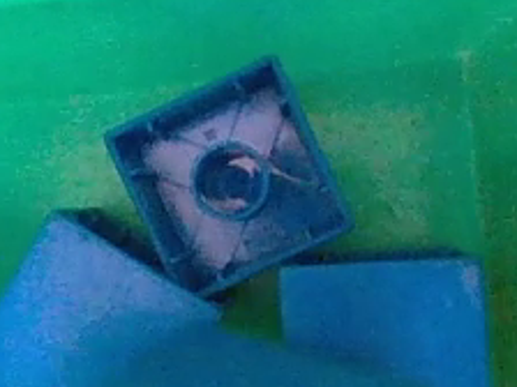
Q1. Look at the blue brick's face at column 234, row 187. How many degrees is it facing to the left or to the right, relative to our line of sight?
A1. 12 degrees to the left.

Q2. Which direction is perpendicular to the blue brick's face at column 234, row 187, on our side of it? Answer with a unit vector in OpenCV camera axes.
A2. x=-0.17, y=-0.06, z=-0.98

